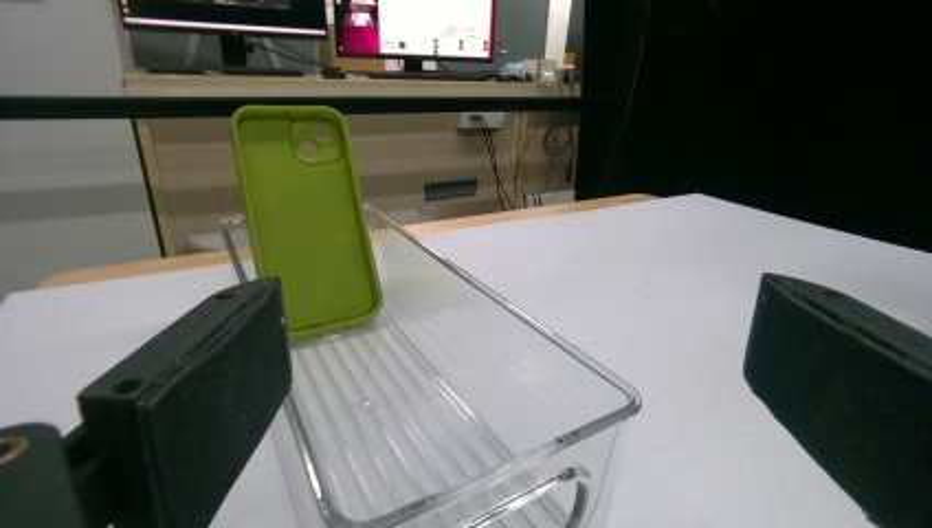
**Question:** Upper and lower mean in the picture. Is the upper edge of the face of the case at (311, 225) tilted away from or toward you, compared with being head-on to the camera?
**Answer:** Away.

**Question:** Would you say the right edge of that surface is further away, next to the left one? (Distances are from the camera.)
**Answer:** Yep.

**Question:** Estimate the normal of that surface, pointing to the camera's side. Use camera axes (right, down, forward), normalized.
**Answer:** [0.44, -0.17, -0.88]

